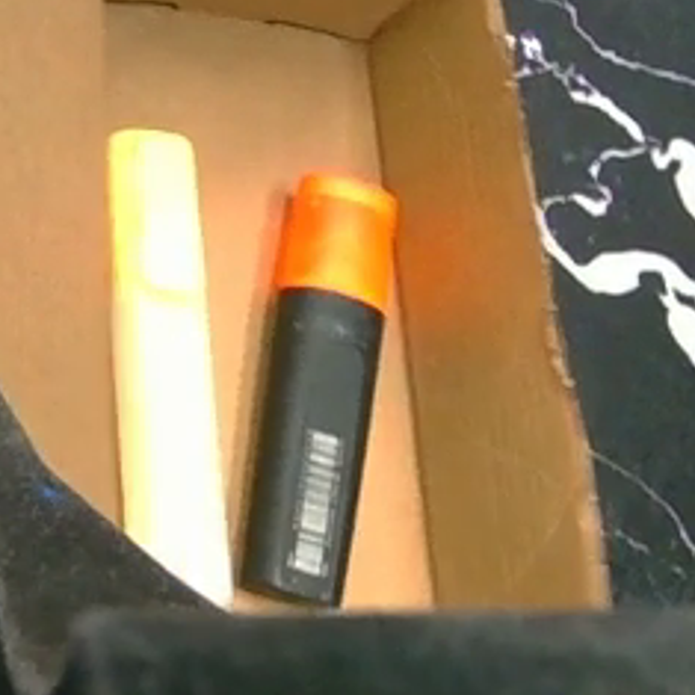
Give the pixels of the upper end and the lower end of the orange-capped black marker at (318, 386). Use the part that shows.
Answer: (344, 177) and (291, 599)
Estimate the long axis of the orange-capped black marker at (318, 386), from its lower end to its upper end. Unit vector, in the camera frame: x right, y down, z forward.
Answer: (0.12, -0.94, 0.33)
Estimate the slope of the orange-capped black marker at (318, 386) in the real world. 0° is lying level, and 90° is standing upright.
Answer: 1°.
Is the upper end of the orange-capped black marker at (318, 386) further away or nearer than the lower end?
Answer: Further away.
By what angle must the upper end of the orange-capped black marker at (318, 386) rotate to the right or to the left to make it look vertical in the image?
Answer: Turn it to the left by 7°.
